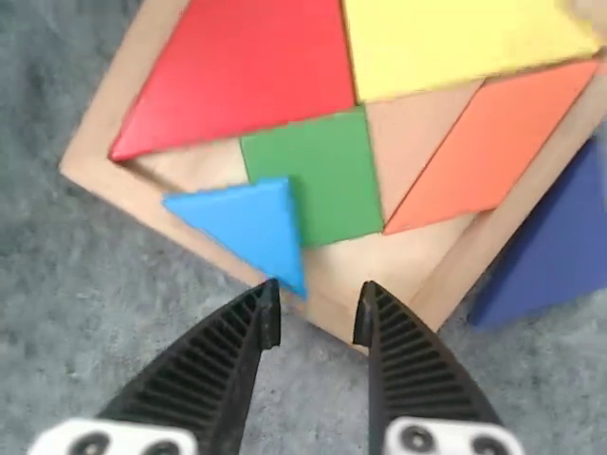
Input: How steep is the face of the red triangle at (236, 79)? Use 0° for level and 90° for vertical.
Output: 1°
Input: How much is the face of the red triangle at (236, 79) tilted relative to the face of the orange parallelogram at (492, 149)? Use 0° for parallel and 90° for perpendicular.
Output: 2°
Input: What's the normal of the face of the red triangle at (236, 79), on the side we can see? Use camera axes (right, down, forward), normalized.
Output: x=0.09, y=0.25, z=-0.96
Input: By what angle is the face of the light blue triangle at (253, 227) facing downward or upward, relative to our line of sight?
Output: Down by 14°
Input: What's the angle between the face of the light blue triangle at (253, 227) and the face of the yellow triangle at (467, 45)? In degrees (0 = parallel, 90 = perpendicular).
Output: 2°
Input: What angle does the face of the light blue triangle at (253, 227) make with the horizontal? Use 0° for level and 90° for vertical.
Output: 0°
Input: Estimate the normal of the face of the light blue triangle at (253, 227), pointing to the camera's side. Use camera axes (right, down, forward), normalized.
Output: x=0.08, y=0.24, z=-0.97
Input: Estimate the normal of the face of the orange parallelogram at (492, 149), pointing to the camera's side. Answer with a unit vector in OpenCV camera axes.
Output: x=0.06, y=0.22, z=-0.97
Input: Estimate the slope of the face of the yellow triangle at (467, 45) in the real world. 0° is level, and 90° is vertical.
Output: 2°
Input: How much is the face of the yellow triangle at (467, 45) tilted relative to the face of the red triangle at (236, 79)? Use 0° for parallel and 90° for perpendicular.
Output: 3°
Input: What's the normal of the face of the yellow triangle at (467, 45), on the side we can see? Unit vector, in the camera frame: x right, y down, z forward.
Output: x=0.07, y=0.20, z=-0.98
